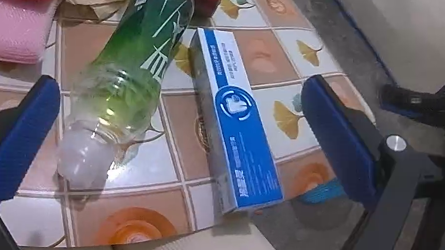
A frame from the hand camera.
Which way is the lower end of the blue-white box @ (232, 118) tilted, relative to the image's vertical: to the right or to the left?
right
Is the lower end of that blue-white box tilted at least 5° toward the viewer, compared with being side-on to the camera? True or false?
true
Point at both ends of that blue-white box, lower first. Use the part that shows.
(254, 209) and (207, 26)
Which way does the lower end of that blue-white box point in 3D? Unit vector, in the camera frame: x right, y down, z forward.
(0.22, 0.91, -0.36)
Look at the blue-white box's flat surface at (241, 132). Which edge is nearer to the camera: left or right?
left
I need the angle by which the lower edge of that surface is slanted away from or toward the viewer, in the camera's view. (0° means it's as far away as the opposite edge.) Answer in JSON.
{"direction": "toward", "degrees": 27}
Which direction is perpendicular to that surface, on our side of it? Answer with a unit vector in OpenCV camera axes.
(0.37, -0.42, -0.83)
